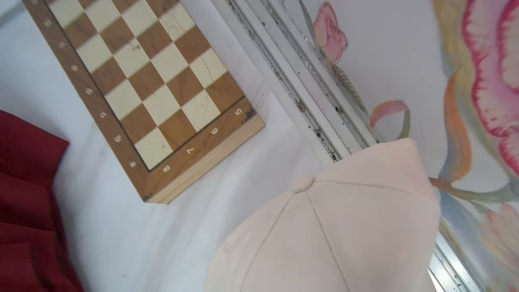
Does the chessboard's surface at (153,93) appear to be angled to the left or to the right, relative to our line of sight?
left
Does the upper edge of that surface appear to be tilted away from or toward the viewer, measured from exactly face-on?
away
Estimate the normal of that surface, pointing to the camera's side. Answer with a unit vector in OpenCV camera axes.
(-0.27, -0.23, -0.93)
